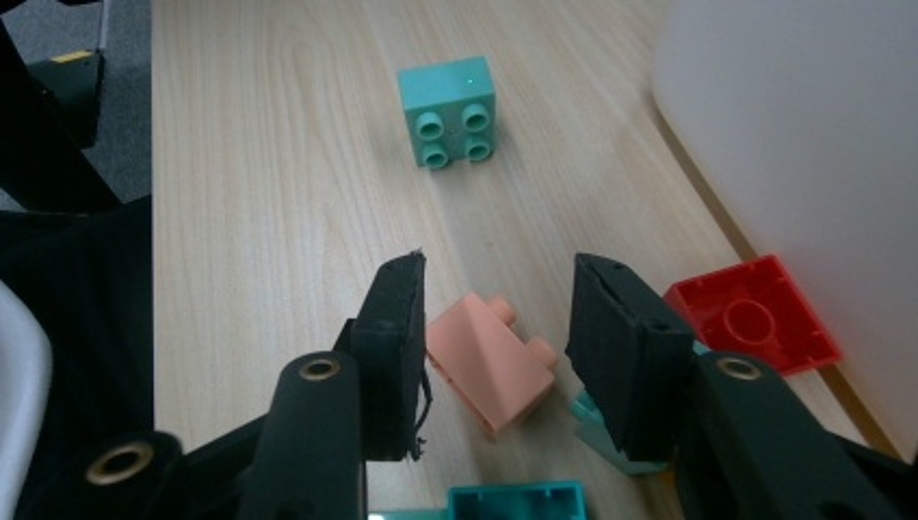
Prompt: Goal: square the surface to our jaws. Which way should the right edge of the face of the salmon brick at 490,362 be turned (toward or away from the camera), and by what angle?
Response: Turn it away from the camera by 5 deg.

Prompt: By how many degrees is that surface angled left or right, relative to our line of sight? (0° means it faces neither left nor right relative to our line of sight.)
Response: Left by 1 deg.

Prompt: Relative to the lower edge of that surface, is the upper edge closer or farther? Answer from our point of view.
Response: Farther.

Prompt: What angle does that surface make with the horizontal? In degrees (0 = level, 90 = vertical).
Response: 1 deg.

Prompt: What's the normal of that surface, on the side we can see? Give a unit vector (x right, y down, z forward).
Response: [-0.07, -0.43, -0.90]

